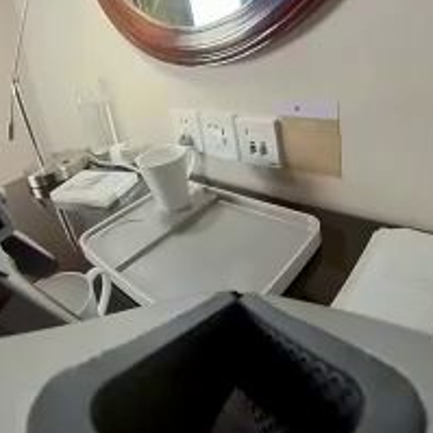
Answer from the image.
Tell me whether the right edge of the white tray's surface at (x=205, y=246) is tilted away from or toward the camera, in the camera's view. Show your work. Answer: Normal (right, down, forward): (-0.19, -0.80, -0.57)
Result: Toward.
